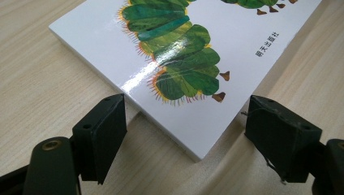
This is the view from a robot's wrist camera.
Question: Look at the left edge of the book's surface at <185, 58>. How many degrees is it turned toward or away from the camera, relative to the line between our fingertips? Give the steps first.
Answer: Normal (right, down, forward): [0.03, -0.37, -0.93]
Line between the fingertips: [1.00, 0.00, 0.00]
Result: 2 deg toward

